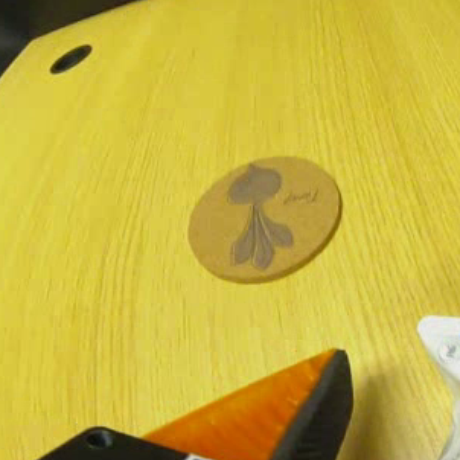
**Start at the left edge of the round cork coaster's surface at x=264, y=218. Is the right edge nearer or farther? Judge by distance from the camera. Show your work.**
Normal (right, down, forward): x=-0.34, y=-0.61, z=-0.72
Result: Nearer

